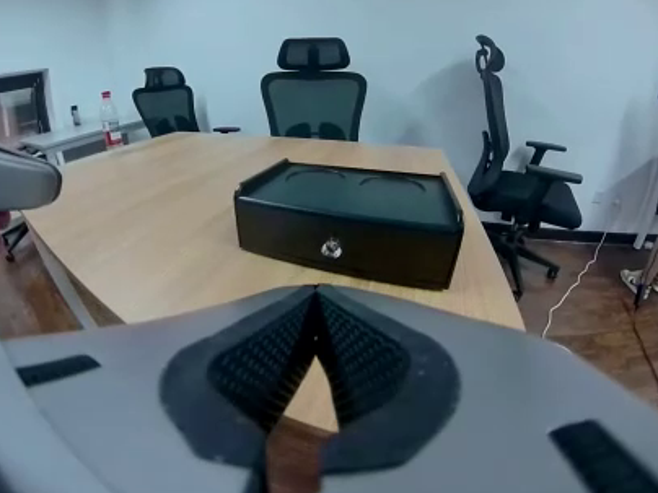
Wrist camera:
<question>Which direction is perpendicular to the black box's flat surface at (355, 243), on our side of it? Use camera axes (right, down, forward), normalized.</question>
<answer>[-0.27, 0.52, -0.81]</answer>
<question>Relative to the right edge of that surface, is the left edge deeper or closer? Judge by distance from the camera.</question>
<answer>deeper</answer>
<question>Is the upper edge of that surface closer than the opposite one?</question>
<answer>yes</answer>
